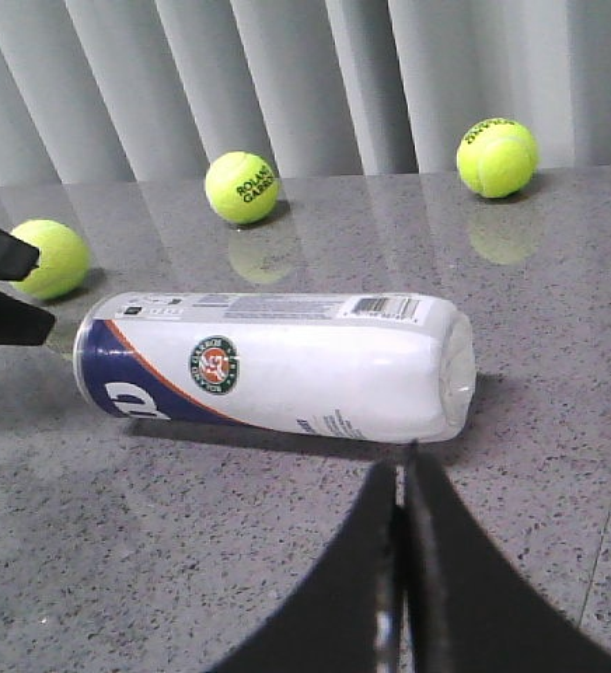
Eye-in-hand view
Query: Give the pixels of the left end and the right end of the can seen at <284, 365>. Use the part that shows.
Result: <73, 358> and <475, 371>
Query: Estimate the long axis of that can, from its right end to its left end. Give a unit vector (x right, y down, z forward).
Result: (-0.89, -0.01, 0.46)
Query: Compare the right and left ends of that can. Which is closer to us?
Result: Right.
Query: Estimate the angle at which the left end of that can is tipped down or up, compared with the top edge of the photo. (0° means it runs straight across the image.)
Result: 2° up.
